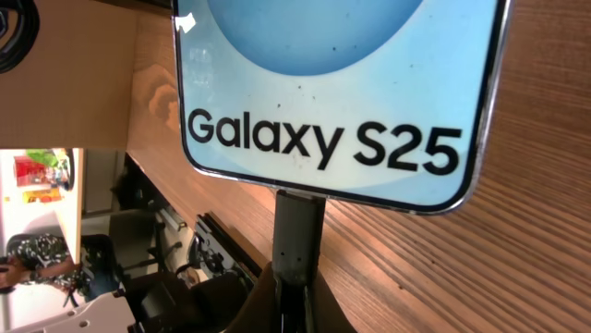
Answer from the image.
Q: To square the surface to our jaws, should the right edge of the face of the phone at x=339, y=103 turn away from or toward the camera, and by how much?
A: Turn it 24 degrees away from the camera
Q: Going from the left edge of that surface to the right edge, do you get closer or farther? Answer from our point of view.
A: Closer
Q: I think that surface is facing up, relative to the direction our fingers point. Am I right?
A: Yes
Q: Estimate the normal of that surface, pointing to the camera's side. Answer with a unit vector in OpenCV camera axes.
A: (-0.40, 0.23, -0.89)
